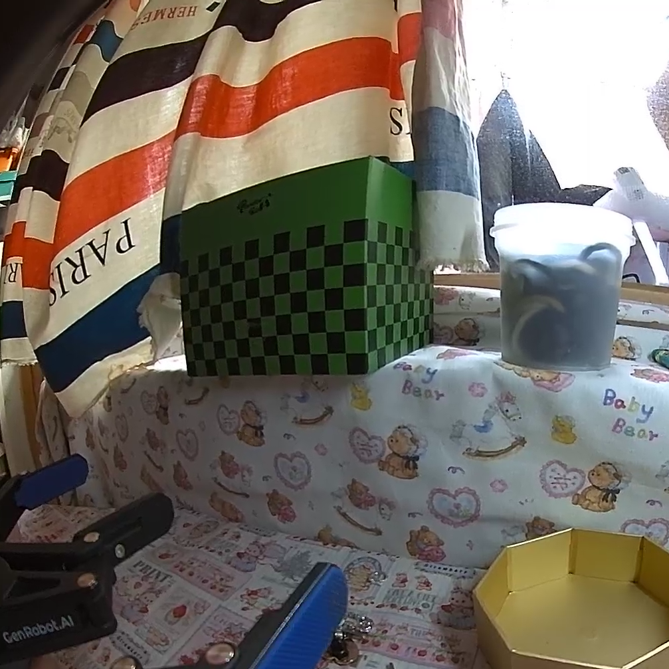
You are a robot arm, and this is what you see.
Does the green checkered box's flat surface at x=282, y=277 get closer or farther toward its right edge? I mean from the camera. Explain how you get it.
Normal (right, down, forward): (-0.51, 0.14, -0.85)
Result: closer
